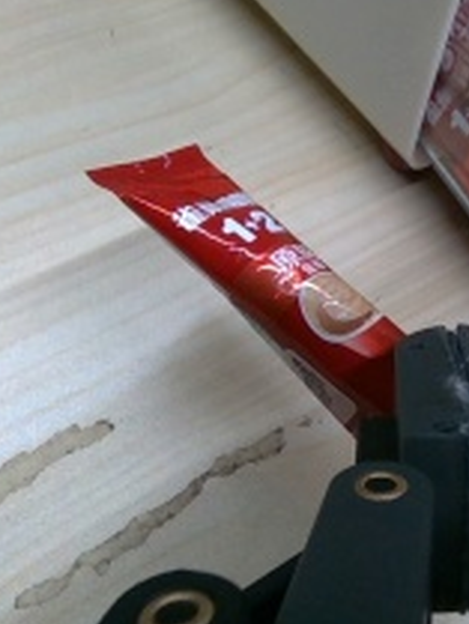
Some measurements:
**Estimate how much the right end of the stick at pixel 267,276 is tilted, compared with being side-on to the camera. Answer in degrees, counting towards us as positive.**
18

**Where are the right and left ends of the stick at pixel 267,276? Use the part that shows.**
401,398 and 118,141

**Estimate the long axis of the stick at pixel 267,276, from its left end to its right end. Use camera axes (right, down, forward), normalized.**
(0.70, 0.66, -0.29)

